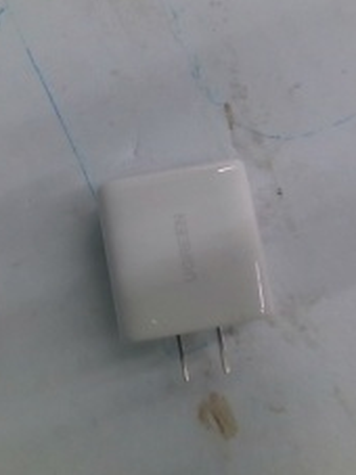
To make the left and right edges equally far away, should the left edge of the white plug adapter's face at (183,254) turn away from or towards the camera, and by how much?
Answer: Turn it away from the camera by 1°
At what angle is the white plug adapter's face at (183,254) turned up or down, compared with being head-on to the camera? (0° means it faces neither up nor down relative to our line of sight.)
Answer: Up by 4°
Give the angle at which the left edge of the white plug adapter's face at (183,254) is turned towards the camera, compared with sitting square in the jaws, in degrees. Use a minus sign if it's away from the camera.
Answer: -3
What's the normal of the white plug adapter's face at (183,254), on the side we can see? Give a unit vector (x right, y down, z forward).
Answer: x=0.01, y=-0.11, z=-0.99
